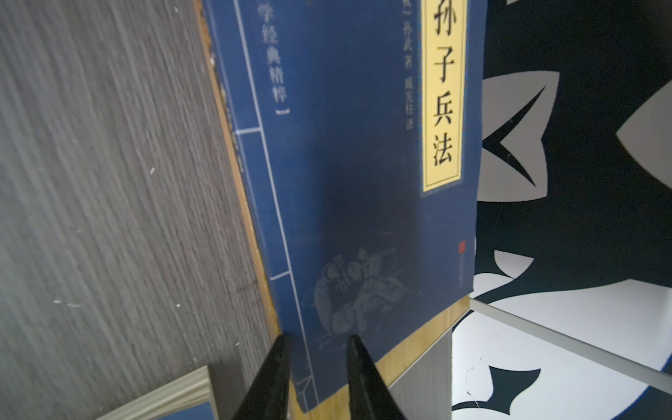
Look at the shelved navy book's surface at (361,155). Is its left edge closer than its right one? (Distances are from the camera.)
Yes.
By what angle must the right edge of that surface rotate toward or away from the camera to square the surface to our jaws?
Turn it 30 deg toward the camera.
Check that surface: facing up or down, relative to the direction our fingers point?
Up.
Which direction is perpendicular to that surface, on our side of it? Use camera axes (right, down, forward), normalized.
(0.55, 0.15, -0.82)
